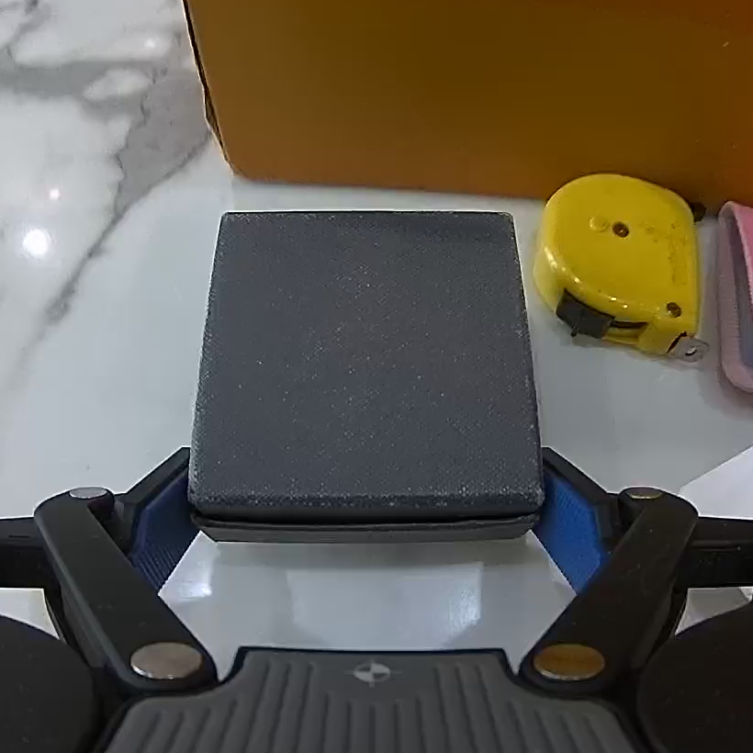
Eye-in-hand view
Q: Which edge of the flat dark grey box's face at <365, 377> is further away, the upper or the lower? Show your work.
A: Normal (right, down, forward): (-0.02, -0.40, -0.91)
Result: upper
